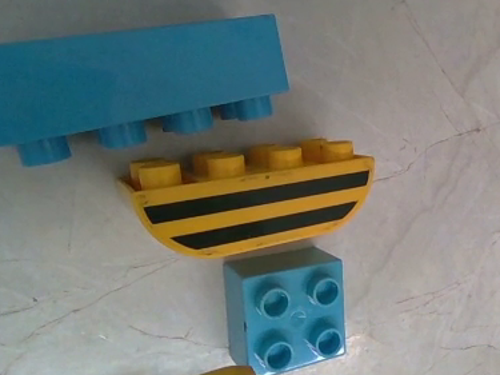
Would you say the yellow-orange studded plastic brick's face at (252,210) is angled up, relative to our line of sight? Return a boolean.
false
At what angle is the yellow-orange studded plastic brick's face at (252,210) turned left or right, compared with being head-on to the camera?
19 degrees right
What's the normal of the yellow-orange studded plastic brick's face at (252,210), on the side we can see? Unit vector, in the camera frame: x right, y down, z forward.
(0.31, 0.11, -0.94)
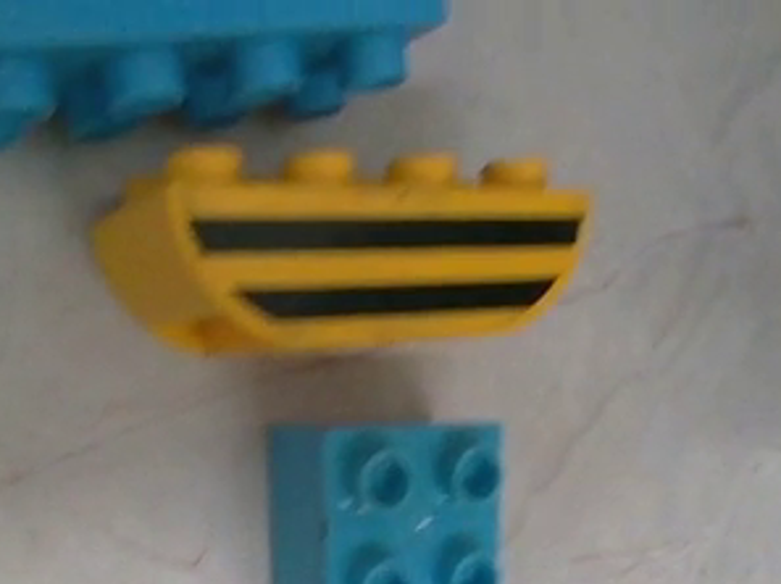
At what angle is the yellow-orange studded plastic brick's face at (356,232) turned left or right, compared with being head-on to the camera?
31 degrees right
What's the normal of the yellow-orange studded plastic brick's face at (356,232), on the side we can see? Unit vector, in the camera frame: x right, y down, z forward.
(0.53, -0.08, -0.84)
